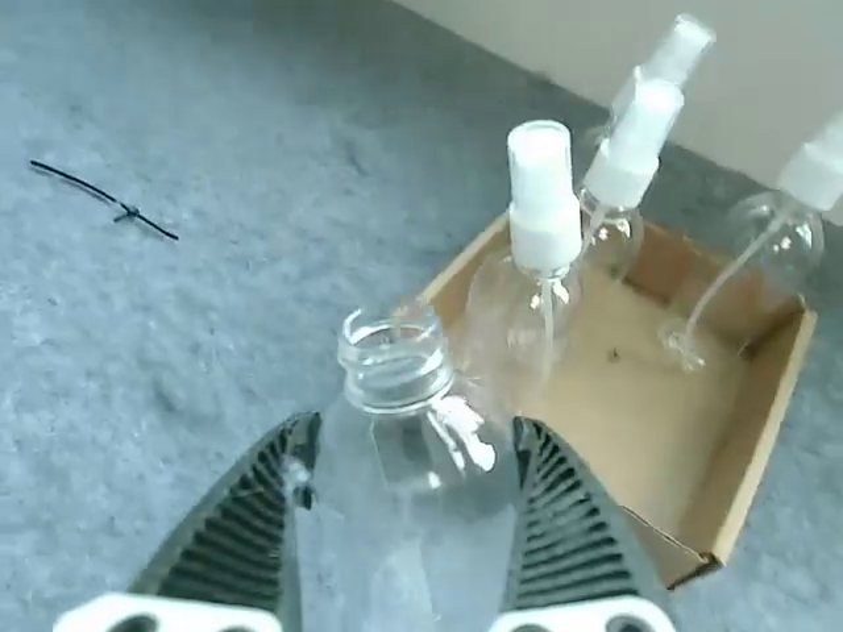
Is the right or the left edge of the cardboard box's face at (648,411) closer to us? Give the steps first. Normal (right, down, forward): [0.10, -0.62, -0.78]
Result: left
